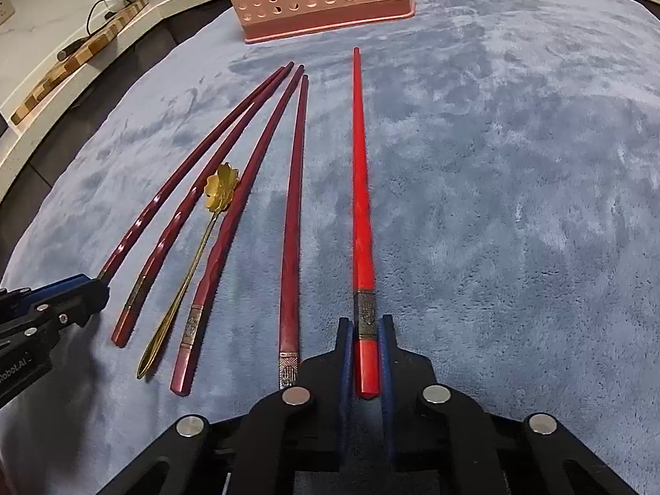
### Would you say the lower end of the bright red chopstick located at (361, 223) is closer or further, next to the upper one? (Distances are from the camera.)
closer

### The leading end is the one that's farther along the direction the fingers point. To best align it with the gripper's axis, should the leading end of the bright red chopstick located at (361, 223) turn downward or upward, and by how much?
turn it down by 41°

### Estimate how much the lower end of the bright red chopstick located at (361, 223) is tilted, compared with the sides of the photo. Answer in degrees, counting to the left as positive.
-2

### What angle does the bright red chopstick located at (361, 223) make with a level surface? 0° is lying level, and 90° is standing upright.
1°

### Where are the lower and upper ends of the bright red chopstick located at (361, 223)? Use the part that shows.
(368, 398) and (356, 47)

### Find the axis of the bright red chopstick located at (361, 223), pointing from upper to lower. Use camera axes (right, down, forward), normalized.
x=-0.02, y=0.83, z=-0.55

